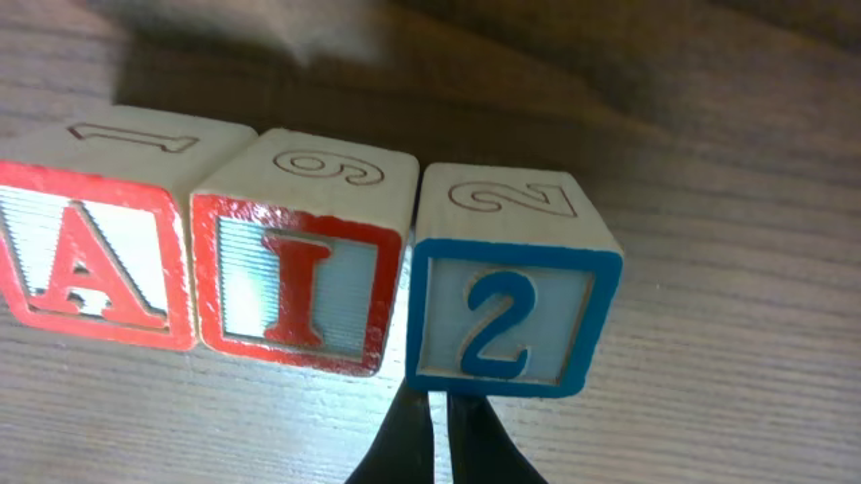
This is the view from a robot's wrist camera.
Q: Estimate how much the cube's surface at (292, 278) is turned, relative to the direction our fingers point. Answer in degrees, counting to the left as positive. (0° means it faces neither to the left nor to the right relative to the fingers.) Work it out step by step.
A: Normal (right, down, forward): x=-0.04, y=0.49, z=-0.87
Fingers: x=0.00, y=-0.42, z=0.91
Result: 2
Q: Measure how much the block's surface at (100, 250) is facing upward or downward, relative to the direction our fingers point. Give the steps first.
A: Normal (right, down, forward): x=-0.06, y=0.47, z=-0.88
Fingers: x=0.00, y=-0.42, z=0.91
Result: 4° down.
